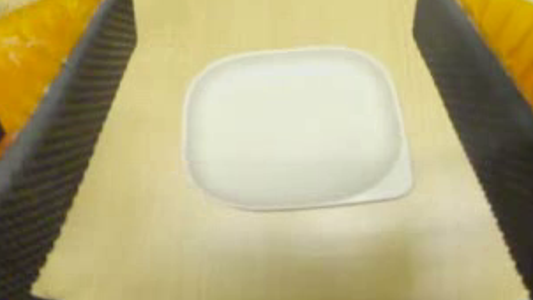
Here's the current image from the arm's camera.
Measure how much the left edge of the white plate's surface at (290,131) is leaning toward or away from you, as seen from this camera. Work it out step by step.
Normal (right, down, forward): x=-0.15, y=-0.22, z=-0.96
Result: Away by 7°
